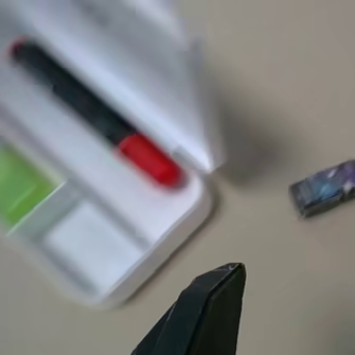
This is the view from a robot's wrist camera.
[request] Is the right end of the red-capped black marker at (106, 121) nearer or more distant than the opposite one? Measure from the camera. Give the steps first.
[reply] Ends: right (178, 184); left (15, 42)
Axis, left to right (right, down, forward): [0.64, 0.58, -0.51]
Result: nearer
